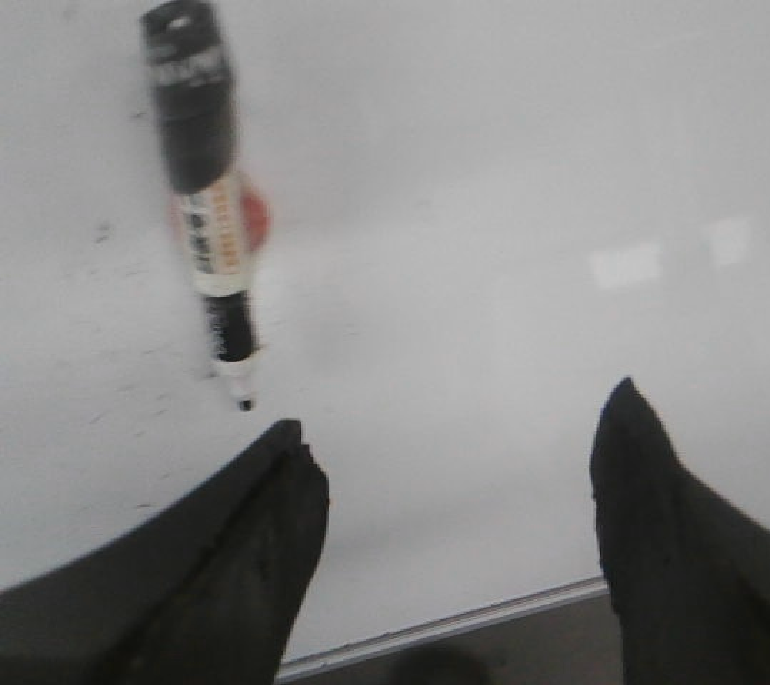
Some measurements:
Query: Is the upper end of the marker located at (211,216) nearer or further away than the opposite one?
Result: nearer
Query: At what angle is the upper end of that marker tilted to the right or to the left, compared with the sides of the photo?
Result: to the left by 9°
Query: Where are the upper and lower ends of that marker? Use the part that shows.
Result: (175,0) and (243,411)
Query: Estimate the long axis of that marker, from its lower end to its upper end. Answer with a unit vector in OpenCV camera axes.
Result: (0.02, -0.74, -0.67)
